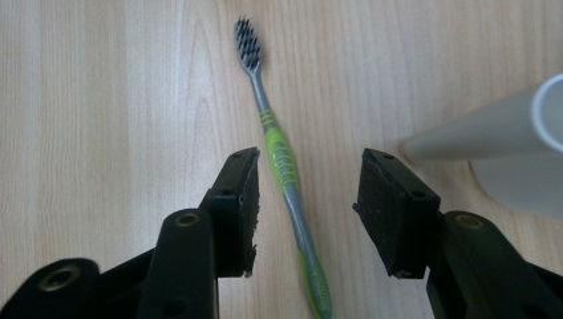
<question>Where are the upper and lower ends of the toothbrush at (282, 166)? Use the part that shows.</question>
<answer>(238, 19) and (326, 318)</answer>
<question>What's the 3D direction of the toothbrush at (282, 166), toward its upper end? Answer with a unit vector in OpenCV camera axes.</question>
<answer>x=-0.28, y=-0.95, z=0.11</answer>
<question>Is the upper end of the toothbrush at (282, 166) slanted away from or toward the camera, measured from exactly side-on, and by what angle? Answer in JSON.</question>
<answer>{"direction": "away", "degrees": 6}</answer>
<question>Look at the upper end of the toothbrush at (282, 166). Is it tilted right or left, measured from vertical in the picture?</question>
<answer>left</answer>
